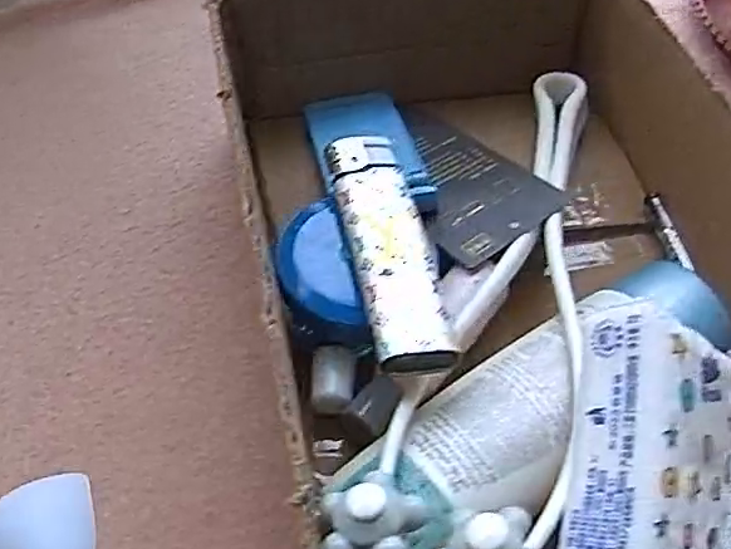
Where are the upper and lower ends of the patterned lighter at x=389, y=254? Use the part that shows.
x=351, y=135 and x=422, y=375
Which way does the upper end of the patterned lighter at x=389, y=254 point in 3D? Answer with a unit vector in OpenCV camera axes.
x=-0.20, y=-0.78, z=0.59
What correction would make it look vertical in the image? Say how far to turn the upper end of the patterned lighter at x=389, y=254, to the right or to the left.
turn it 16 degrees to the right
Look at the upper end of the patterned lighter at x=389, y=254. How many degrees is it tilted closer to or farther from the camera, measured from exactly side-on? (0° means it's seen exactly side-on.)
38 degrees farther from the camera
